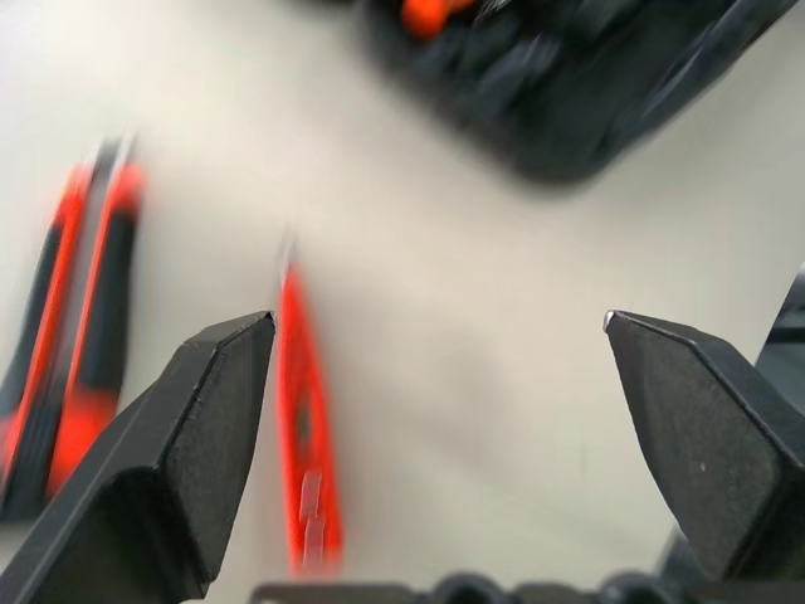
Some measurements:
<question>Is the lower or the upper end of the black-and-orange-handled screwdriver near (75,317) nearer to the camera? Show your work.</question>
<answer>Ends: lower (33,517); upper (114,134)
Axis, upper to lower (right, down, forward): (0.02, 0.94, -0.33)
Result: The lower end</answer>
